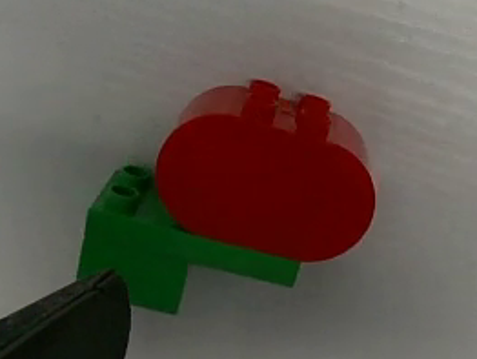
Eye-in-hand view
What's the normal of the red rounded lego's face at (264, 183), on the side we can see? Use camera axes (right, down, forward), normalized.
[-0.06, 0.33, -0.94]

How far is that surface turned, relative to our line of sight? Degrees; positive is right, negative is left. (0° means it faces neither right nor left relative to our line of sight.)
-2

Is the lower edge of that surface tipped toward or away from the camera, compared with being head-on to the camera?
away from the camera

